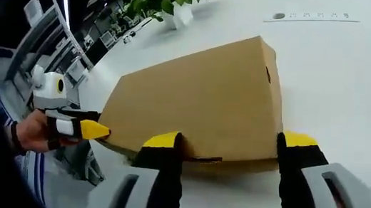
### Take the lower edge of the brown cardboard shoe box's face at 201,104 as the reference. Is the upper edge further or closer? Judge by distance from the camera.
Further.

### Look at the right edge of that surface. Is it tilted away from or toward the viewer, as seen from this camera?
Toward the viewer.

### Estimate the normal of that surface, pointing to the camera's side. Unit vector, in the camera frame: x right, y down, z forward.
[-0.53, -0.54, -0.65]

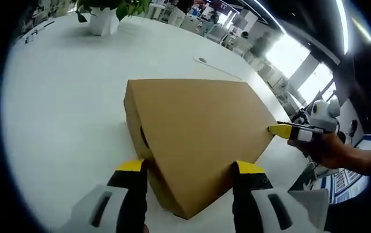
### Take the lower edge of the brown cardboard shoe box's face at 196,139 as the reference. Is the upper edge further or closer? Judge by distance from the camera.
Further.

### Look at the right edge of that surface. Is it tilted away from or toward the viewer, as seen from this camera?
Away from the viewer.

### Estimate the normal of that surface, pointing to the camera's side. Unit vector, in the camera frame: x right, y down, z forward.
[0.39, -0.55, -0.74]

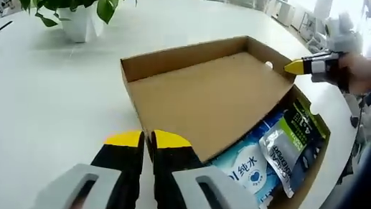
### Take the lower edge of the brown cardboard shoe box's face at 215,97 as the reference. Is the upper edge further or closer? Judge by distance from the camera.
Further.

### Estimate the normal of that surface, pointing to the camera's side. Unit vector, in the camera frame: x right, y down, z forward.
[0.15, -0.62, -0.77]

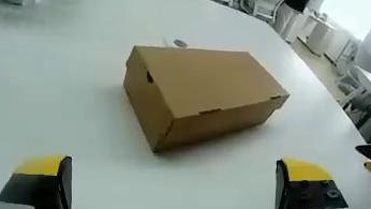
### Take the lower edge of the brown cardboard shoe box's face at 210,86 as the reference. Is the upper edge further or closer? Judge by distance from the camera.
Further.

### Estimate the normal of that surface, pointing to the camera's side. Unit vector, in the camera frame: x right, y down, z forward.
[0.38, -0.67, -0.64]

